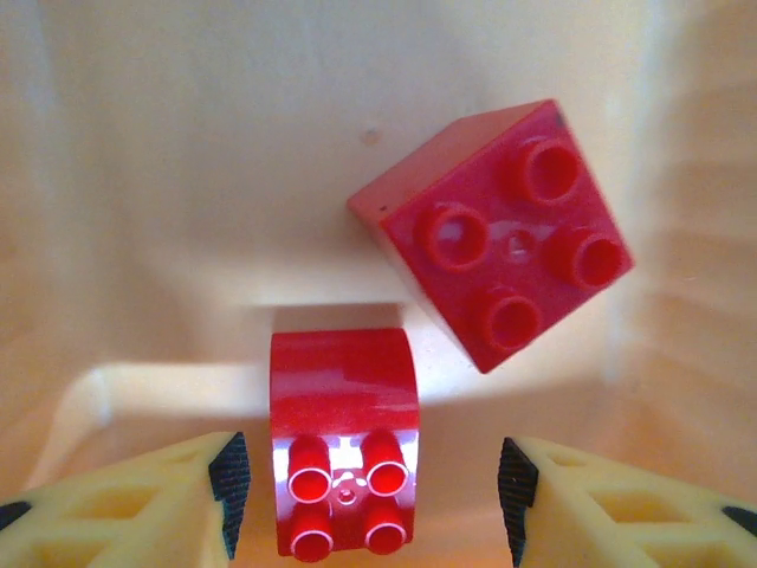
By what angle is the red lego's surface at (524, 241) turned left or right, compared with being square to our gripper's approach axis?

right by 6°

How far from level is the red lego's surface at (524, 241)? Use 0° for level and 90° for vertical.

2°

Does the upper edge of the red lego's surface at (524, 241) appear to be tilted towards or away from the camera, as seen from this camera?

towards

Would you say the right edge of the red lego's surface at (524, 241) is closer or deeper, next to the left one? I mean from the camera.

deeper

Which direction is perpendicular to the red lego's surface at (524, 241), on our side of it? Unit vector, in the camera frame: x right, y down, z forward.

(0.12, 0.26, -0.96)

